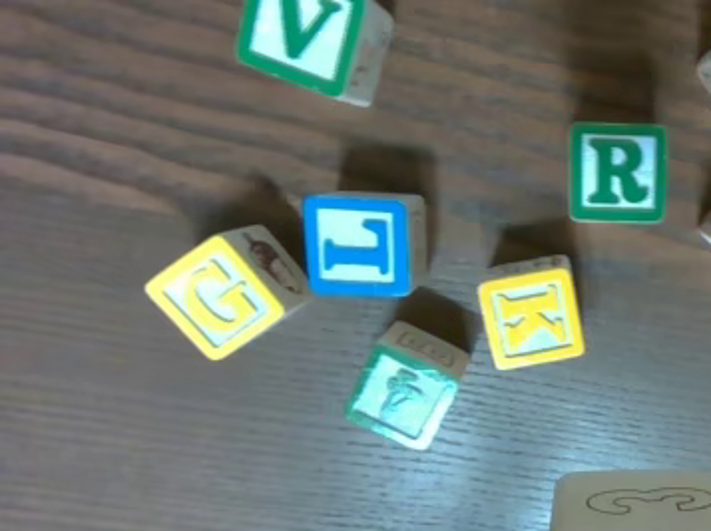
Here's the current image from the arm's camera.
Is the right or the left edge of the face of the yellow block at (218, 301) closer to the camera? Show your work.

Normal (right, down, forward): (-0.28, 0.18, -0.94)
Result: The right edge

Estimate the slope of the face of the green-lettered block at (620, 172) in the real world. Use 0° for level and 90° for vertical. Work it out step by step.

Normal (right, down, forward): (-0.29, 0.16, -0.94)
Up: (-0.28, 0.16, -0.95)
Result: 1°

